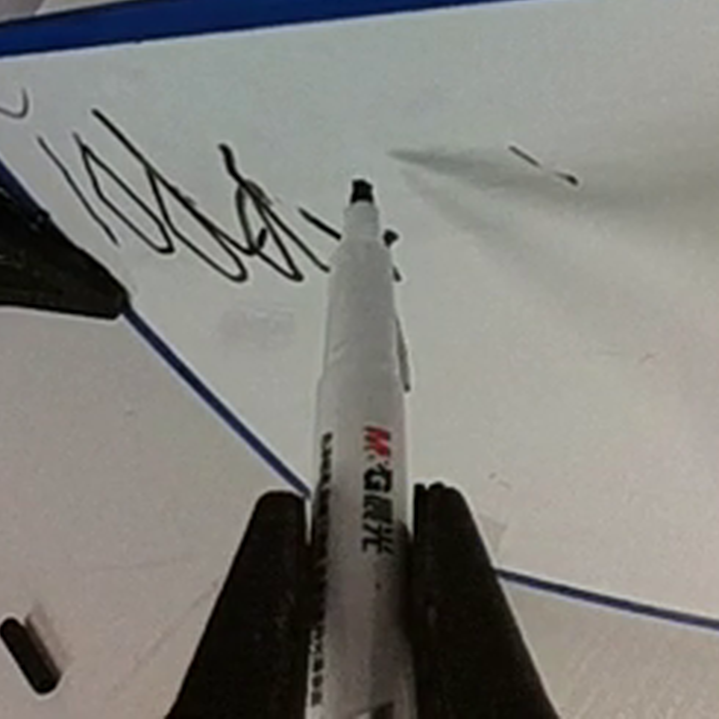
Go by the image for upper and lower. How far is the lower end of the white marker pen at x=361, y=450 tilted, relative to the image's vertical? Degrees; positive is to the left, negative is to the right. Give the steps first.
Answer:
Ends: lower x=357, y=718; upper x=364, y=183
Result: 1
